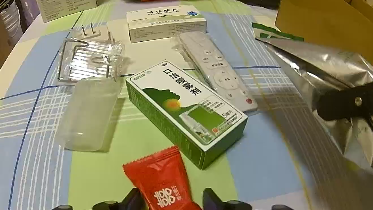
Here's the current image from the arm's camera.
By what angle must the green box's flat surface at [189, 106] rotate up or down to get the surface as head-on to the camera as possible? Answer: turn it down by 44°
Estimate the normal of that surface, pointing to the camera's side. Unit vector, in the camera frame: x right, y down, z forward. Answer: (0.04, -0.69, -0.72)
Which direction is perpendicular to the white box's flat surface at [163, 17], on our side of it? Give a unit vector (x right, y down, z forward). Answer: (0.06, -0.64, -0.76)
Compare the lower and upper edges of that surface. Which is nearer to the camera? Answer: lower
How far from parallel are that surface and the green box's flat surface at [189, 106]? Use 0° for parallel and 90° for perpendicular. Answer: 4°
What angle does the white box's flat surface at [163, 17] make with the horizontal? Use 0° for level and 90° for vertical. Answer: 1°
